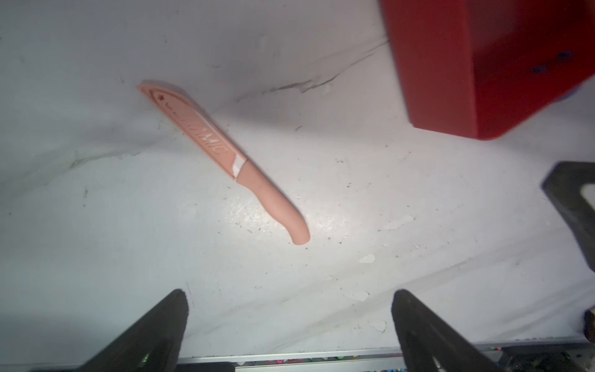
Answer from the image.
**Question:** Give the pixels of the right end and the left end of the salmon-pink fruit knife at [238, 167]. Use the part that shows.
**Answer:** [311, 238] and [147, 76]

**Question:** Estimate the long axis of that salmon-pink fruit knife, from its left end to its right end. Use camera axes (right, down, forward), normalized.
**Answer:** x=0.66, y=0.66, z=0.36

